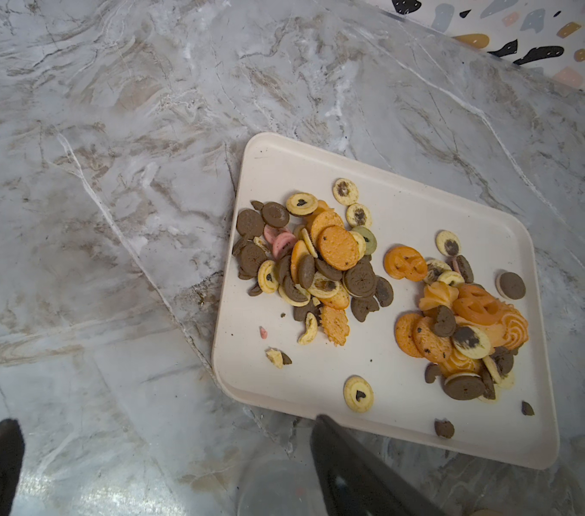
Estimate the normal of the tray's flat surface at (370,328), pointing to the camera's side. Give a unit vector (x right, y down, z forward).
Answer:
(0.54, -0.26, -0.80)
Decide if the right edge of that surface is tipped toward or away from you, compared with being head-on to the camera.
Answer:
Away.
